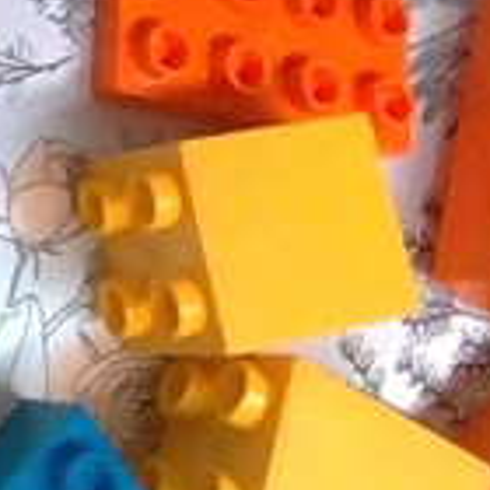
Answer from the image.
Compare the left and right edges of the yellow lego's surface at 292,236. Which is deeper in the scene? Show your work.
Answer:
Normal (right, down, forward): [0.55, -0.09, -0.83]
Result: Right.
